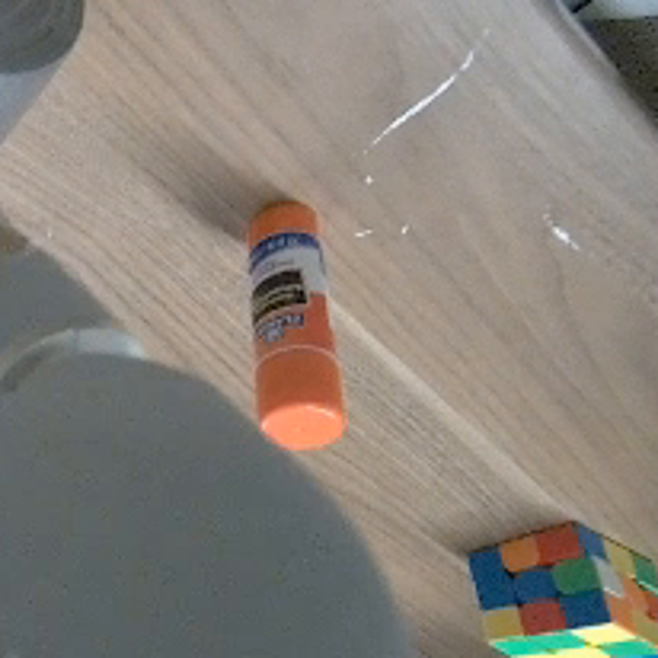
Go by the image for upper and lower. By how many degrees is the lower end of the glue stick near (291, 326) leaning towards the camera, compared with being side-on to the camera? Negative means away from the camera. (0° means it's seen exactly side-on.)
42
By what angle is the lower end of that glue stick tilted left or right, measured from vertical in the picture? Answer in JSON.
{"direction": "right", "degrees": 5}
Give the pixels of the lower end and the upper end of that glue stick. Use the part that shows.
(302, 449) and (280, 202)
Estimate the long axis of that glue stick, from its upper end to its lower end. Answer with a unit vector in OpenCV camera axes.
x=0.10, y=0.75, z=-0.65
